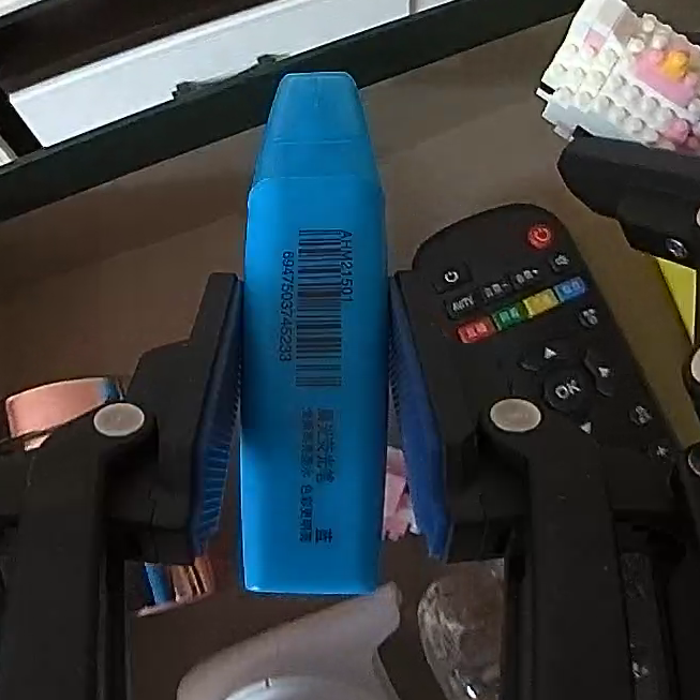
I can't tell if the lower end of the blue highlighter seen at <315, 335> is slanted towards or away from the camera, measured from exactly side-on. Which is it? towards
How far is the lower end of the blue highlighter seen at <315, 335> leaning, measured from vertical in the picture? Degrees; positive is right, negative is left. -1
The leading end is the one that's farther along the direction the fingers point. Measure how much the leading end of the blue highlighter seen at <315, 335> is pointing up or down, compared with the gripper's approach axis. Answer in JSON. {"direction": "up", "degrees": 42}
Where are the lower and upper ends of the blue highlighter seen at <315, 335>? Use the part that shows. <308, 595> and <320, 72>
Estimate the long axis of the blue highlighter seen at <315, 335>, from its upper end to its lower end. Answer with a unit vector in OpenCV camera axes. x=0.00, y=0.97, z=-0.23
